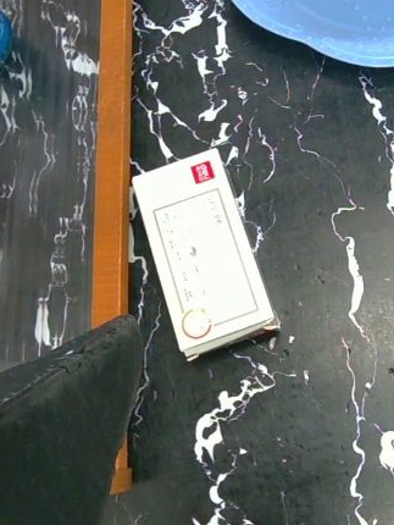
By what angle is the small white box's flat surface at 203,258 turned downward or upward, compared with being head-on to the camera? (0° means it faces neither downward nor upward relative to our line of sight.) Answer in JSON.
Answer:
{"direction": "up", "degrees": 16}
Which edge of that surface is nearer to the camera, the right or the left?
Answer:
the right edge
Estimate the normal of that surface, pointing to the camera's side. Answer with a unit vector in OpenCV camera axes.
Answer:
(-0.26, -0.26, -0.93)
